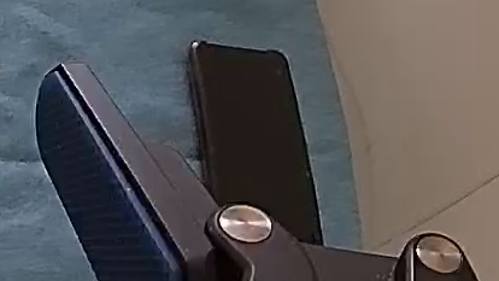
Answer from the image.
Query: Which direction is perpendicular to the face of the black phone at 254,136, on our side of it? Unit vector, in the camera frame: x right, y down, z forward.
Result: [0.58, -0.41, -0.71]
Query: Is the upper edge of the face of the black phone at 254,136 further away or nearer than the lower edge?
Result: Further away
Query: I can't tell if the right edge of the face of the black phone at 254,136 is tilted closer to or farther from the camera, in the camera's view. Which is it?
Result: Farther
